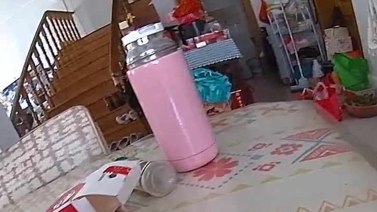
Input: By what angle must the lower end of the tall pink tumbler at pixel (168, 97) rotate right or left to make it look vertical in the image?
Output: Turn it 23 deg left
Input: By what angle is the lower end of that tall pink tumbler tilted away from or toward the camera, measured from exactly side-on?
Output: 5 deg away from the camera
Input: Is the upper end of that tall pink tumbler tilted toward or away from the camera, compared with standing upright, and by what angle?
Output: 3 deg away from the camera
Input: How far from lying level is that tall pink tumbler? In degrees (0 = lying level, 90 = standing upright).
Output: 87 deg
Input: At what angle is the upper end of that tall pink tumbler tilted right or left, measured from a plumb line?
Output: 1 deg left
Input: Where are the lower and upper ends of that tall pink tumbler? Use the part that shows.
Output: (197, 167) and (138, 28)
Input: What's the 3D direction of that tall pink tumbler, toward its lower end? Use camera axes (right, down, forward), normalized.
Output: [0.36, 0.92, 0.13]
